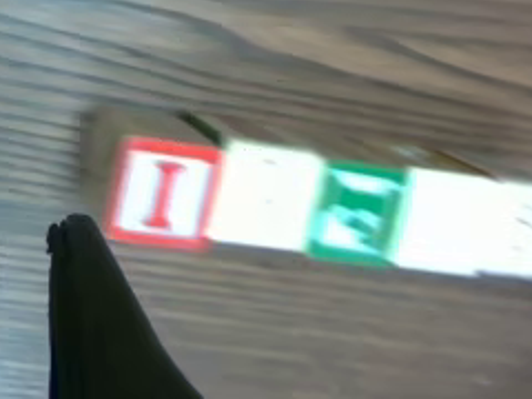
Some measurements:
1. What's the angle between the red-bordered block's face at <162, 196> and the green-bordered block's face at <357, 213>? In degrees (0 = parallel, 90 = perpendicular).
2 degrees
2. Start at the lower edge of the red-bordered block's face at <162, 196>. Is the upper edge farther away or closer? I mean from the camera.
Closer
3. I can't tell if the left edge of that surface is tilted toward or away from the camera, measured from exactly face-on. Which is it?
Toward
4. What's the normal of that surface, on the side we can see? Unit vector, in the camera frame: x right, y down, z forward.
[0.45, 0.36, -0.82]
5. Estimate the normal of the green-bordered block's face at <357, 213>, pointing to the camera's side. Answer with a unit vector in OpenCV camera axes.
[0.48, 0.35, -0.81]
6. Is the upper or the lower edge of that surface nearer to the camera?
Upper
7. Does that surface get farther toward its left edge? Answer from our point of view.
No
